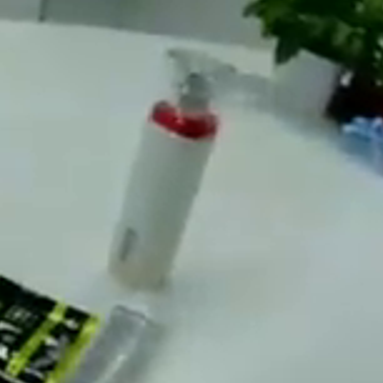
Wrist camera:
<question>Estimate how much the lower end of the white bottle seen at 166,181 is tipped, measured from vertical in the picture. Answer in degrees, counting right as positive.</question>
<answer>-17</answer>
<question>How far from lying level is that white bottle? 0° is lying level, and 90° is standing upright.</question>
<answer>86 degrees</answer>
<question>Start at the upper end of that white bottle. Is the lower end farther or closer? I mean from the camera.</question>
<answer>Farther</answer>
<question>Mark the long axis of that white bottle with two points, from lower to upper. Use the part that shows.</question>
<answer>131,288 and 198,73</answer>
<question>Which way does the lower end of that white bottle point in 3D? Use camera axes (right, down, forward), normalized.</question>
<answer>[-0.30, 0.89, 0.35]</answer>
